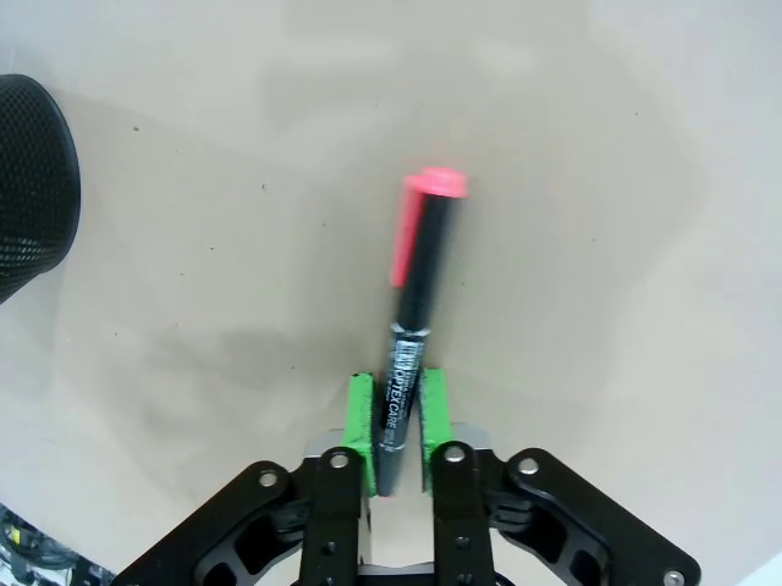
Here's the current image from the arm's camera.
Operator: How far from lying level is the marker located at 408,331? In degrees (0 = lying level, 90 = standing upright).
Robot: 1°.
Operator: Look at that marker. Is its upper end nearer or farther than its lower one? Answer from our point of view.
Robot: Nearer.
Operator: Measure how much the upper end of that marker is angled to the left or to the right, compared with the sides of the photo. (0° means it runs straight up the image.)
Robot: Right by 9°.
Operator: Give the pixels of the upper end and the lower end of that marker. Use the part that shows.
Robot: 432,166 and 382,495
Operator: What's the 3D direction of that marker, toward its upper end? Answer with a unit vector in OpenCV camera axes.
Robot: [0.11, -0.88, -0.45]
